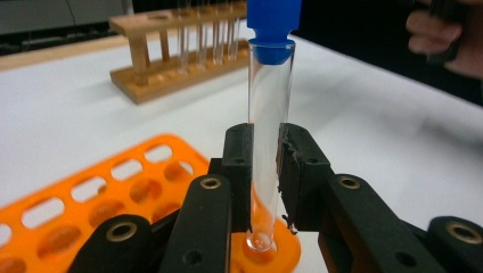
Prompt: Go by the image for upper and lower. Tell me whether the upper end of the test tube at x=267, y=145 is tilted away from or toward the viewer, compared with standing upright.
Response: Away.

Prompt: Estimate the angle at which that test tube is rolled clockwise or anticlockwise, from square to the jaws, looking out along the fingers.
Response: 0 degrees.

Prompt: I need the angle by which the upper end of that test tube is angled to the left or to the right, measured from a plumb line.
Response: Left by 9 degrees.

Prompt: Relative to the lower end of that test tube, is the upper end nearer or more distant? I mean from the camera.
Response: Nearer.

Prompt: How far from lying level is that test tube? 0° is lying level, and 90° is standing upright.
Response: 75 degrees.

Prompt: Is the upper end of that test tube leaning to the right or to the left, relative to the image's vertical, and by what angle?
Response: Right by 3 degrees.

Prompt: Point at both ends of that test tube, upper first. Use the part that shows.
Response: x=273, y=40 and x=260, y=252

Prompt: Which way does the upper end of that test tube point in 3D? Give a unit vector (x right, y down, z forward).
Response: [0.00, -0.89, -0.46]

